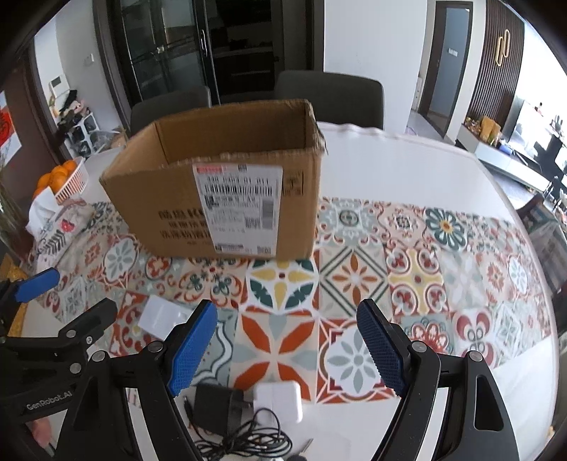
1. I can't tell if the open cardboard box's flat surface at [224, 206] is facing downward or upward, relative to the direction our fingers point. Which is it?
Down
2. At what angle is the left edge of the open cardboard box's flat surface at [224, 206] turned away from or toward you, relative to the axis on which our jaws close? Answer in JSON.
{"direction": "away", "degrees": 2}
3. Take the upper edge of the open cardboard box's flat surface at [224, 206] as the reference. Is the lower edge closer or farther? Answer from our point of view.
Farther
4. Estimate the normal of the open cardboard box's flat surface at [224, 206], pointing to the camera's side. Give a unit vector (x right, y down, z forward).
[-0.04, 0.78, -0.63]
